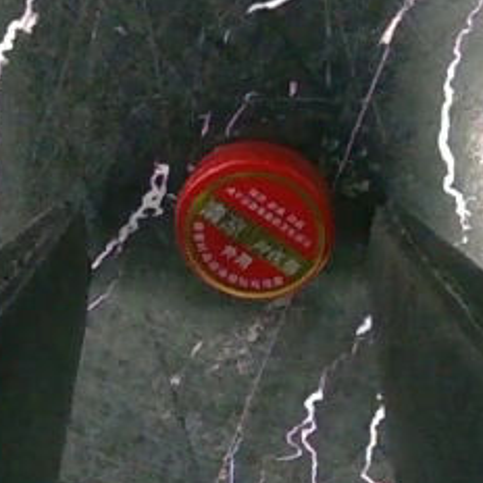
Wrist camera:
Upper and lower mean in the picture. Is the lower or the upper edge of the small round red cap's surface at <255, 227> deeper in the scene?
The lower edge.
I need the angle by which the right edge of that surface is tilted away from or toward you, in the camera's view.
6 degrees toward me.
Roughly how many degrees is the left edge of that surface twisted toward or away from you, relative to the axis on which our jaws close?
7 degrees away from me.
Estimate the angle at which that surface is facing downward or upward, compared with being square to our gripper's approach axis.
32 degrees upward.
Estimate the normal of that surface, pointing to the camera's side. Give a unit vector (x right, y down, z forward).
(-0.10, 0.45, -0.89)
